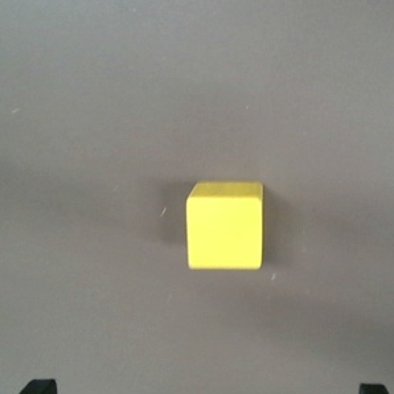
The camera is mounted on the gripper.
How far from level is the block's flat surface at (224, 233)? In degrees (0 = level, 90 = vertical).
2°
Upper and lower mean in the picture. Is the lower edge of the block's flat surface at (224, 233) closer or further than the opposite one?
further
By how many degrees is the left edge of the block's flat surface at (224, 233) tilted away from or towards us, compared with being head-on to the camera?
away by 3°
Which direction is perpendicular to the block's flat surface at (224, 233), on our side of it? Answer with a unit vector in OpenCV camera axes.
x=-0.11, y=0.23, z=-0.97
